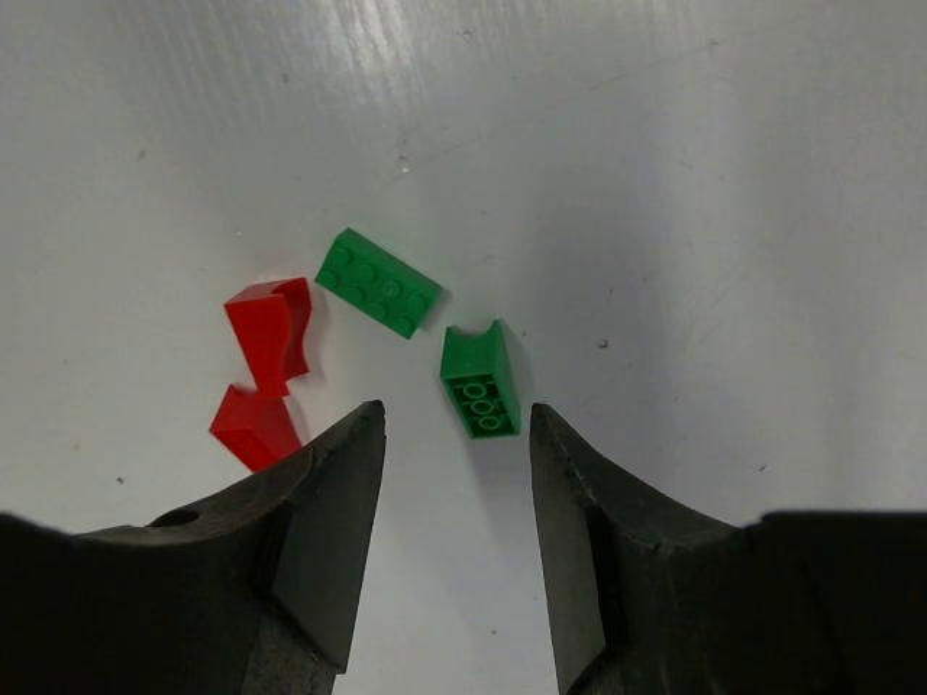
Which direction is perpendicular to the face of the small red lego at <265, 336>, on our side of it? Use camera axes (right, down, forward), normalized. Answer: (-0.03, 0.44, -0.90)
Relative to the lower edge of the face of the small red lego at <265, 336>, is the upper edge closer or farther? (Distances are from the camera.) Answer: closer
